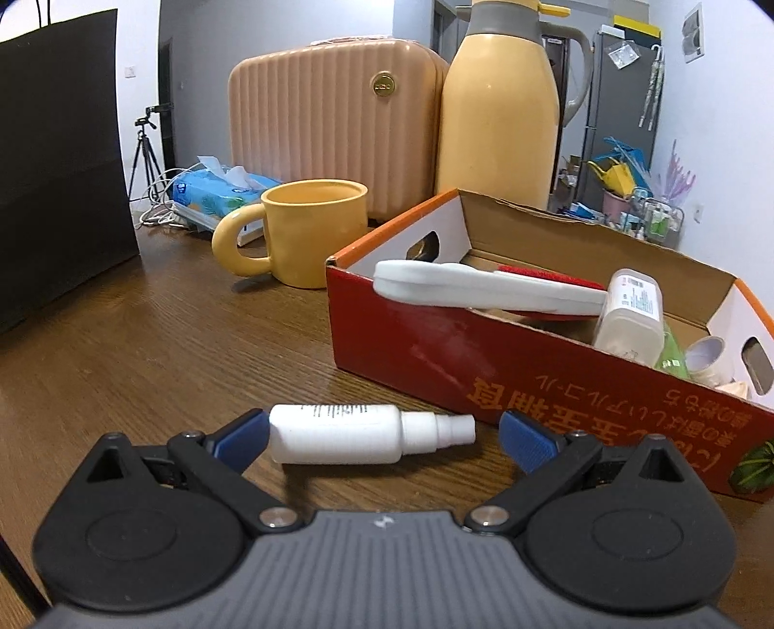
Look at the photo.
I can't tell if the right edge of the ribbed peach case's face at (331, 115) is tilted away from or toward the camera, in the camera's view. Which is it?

toward

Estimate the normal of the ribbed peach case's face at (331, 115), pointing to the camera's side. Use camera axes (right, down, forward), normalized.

[-0.40, 0.49, -0.78]

